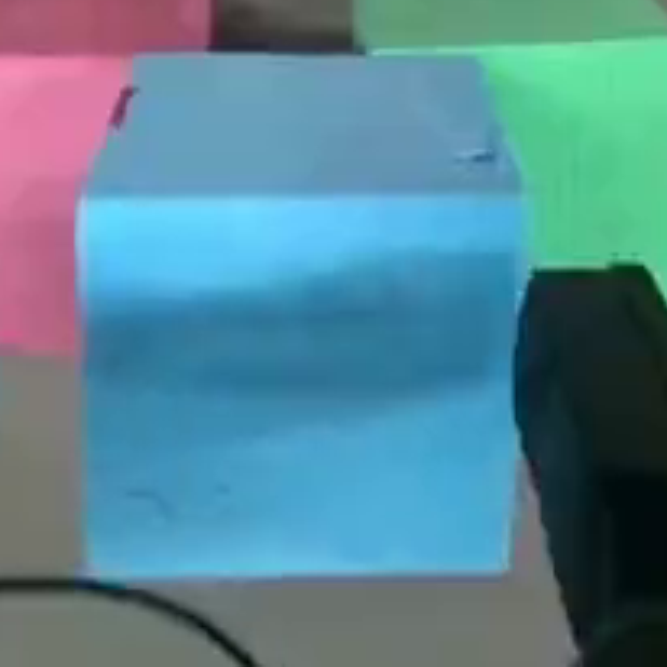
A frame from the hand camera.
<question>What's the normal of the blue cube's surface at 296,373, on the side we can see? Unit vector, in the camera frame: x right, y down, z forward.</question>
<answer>(0.03, 0.47, -0.88)</answer>
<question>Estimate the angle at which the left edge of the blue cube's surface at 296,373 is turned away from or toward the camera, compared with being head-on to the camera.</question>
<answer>0 degrees</answer>
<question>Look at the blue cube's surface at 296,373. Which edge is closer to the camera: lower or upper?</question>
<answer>the upper edge</answer>
